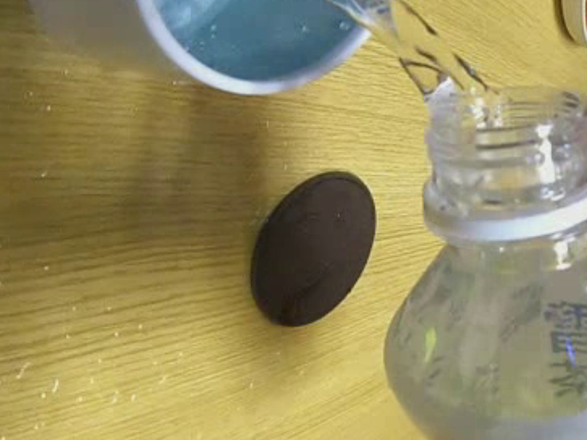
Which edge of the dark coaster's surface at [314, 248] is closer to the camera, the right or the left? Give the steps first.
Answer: Normal (right, down, forward): [0.71, 0.29, -0.64]
Result: Left
